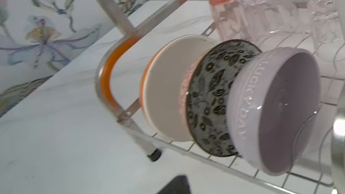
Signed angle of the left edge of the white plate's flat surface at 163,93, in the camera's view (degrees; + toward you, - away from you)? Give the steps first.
Normal (right, down, forward): (0.44, 0.07, -0.89)
Result: 25
